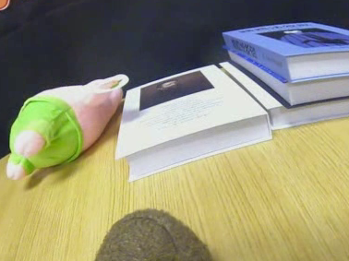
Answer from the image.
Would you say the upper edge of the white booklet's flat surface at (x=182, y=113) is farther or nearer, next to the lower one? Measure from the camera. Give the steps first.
Normal (right, down, forward): [-0.32, -0.83, -0.46]
Result: farther
